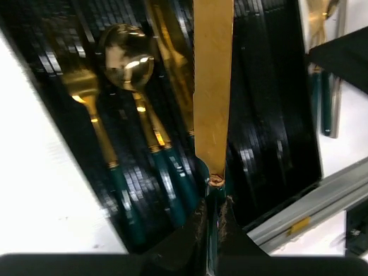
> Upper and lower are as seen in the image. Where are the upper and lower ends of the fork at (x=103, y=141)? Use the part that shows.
(x=55, y=17) and (x=143, y=244)
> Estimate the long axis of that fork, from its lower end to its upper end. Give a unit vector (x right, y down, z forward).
[-0.26, -0.94, -0.20]
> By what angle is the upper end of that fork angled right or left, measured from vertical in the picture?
21 degrees left
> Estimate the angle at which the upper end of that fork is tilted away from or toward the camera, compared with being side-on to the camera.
9 degrees toward
